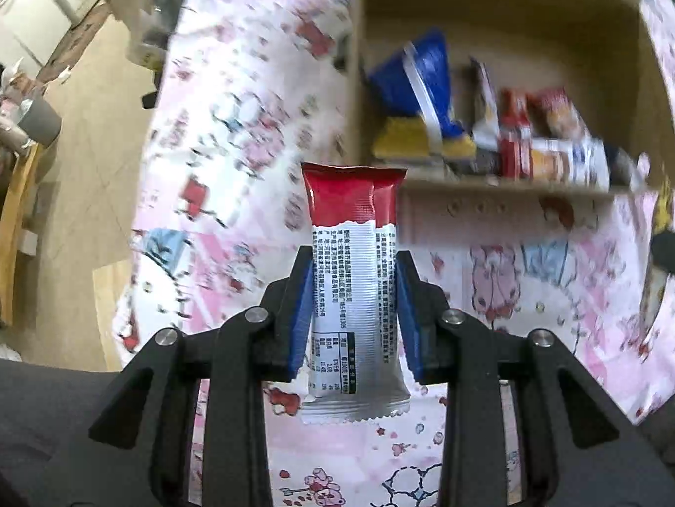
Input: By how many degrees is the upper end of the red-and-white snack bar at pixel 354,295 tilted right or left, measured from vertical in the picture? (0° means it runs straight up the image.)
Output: 0 degrees
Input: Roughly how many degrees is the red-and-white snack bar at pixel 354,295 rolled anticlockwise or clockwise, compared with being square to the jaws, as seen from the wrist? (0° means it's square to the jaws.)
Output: 0 degrees
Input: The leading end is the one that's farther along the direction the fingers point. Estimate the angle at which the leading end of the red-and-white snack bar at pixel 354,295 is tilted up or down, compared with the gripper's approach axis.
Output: 54 degrees up
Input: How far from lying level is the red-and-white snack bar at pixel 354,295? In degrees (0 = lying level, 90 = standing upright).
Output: 3 degrees
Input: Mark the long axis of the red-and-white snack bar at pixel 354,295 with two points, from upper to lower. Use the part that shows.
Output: 355,165 and 353,423
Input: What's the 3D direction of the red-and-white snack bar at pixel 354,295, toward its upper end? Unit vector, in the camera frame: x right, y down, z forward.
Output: (0.02, -0.99, 0.12)
